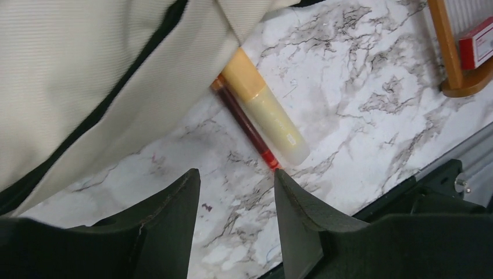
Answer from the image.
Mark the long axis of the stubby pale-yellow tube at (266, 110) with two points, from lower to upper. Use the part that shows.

(302, 162) and (228, 56)

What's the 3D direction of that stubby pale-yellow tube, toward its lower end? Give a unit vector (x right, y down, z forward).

(0.56, 0.71, 0.42)

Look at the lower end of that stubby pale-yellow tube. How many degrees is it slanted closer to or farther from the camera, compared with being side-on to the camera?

23 degrees farther.

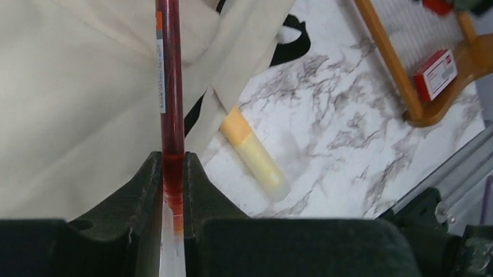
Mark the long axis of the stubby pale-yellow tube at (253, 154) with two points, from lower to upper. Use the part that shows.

(284, 197) and (224, 113)

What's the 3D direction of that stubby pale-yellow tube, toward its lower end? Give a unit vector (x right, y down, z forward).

(0.52, 0.73, 0.45)

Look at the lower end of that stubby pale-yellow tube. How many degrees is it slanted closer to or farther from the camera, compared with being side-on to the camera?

30 degrees farther.

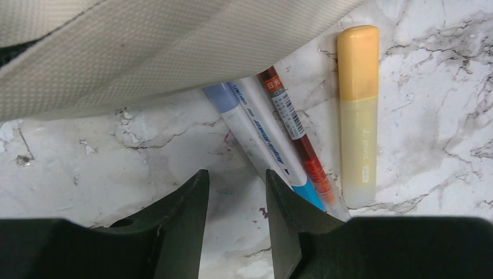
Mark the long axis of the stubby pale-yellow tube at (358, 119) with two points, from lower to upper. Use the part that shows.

(359, 208) and (357, 26)

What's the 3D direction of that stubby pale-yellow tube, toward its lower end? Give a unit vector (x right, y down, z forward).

(0.17, 0.92, 0.35)

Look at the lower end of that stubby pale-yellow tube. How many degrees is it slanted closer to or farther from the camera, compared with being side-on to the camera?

21 degrees farther.

